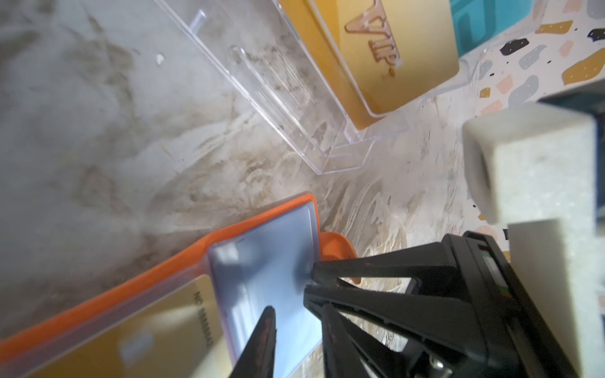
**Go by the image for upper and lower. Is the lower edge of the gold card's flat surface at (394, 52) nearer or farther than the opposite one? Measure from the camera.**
Farther.

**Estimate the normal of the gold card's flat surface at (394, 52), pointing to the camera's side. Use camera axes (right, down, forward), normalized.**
x=-0.05, y=0.76, z=-0.65

